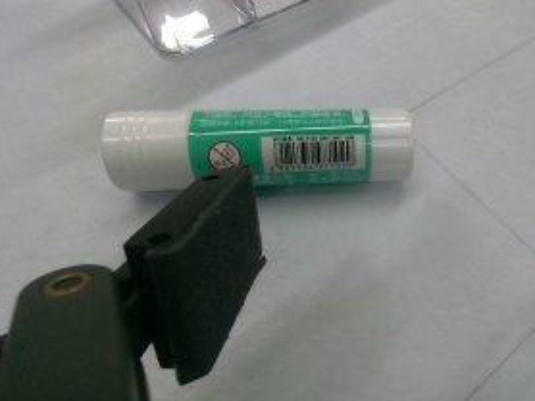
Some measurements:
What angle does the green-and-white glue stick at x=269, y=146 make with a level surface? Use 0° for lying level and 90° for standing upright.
2 degrees.
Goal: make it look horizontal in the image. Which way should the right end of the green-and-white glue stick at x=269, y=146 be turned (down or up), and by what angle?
0 degrees.
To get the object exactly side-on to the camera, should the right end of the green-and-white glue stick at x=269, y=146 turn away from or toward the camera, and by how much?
Turn it away from the camera by 6 degrees.
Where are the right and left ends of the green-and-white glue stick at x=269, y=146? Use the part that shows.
x=412, y=147 and x=101, y=146
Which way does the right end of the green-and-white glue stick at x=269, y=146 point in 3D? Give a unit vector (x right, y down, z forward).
(0.99, -0.02, -0.11)
